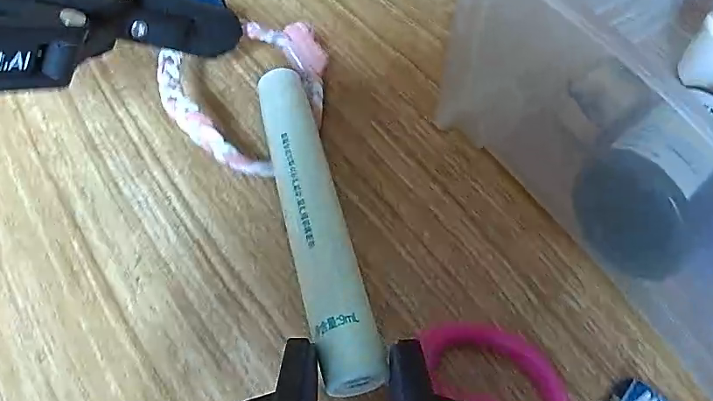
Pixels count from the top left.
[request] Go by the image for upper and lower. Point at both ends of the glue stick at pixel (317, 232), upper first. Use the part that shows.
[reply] (277, 68) and (359, 394)
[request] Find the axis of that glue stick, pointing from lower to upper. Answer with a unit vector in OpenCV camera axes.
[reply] (-0.24, -0.77, 0.59)
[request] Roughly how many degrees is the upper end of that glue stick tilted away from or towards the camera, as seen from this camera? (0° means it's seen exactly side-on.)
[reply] 38 deg away.
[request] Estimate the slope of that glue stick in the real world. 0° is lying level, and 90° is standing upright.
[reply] 7 deg.
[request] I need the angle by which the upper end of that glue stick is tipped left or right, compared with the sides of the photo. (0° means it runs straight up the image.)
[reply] 14 deg left.
